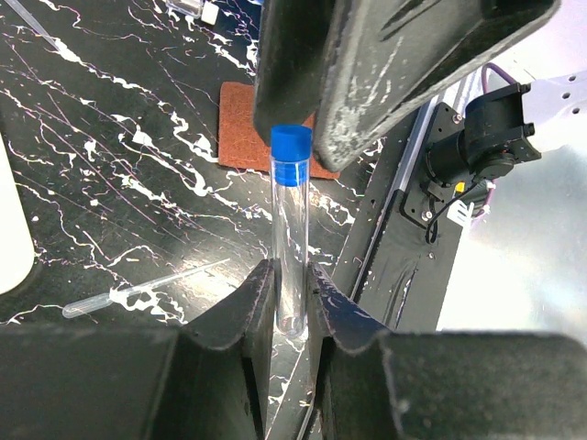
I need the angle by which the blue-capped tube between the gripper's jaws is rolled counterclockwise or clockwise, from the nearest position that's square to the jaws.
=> counterclockwise by 1°
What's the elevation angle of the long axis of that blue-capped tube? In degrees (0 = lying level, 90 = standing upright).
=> 41°
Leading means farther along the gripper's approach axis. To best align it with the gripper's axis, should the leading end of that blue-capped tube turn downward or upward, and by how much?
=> turn it downward by 75°
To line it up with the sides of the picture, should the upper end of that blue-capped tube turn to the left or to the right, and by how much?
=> 0°
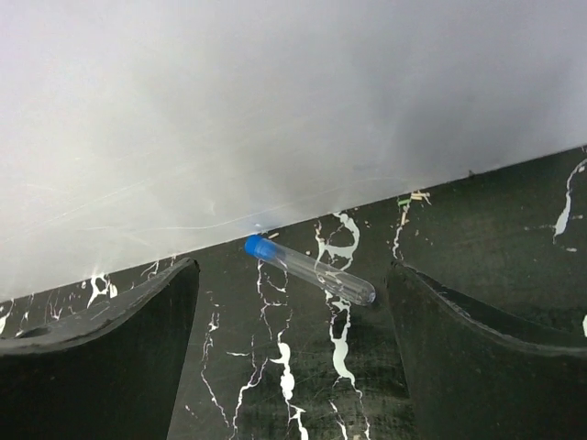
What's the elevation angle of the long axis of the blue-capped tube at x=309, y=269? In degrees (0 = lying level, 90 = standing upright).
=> 3°
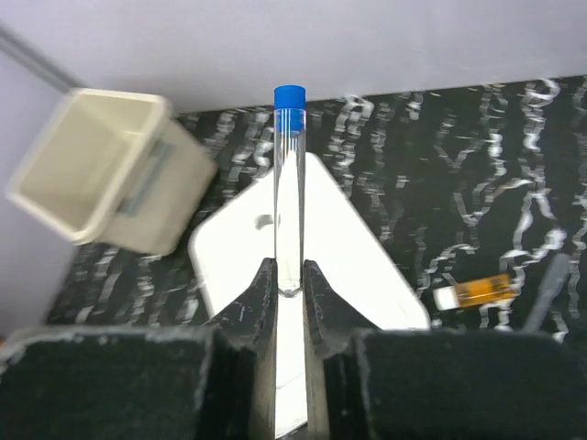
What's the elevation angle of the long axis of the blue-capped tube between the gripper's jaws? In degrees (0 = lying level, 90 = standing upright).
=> 26°
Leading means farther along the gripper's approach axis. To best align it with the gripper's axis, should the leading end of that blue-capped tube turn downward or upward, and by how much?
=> turn it downward by 44°
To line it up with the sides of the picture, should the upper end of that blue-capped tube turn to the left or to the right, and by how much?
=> turn it to the left by 1°
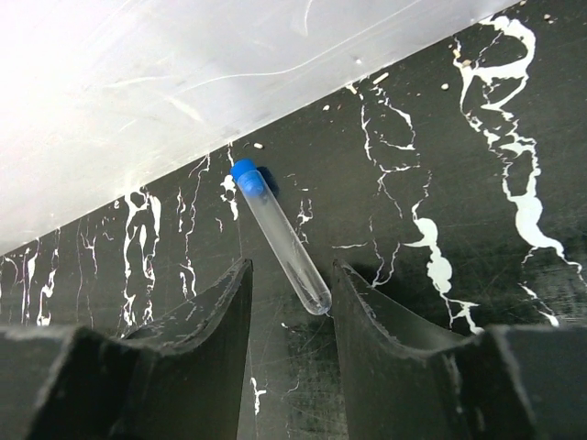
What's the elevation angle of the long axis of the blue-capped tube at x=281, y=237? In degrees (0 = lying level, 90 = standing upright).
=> 5°
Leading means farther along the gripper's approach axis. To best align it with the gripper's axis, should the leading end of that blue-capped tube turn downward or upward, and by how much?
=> turn it downward by 17°
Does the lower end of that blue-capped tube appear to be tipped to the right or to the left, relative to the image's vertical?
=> to the right
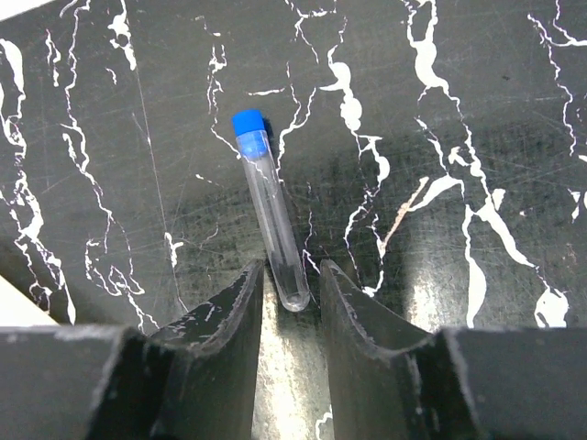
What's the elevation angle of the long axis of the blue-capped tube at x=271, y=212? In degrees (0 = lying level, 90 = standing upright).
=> 2°
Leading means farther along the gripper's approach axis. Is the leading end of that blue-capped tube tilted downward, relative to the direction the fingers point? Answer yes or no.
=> no
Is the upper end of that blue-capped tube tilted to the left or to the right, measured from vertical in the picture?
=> to the left
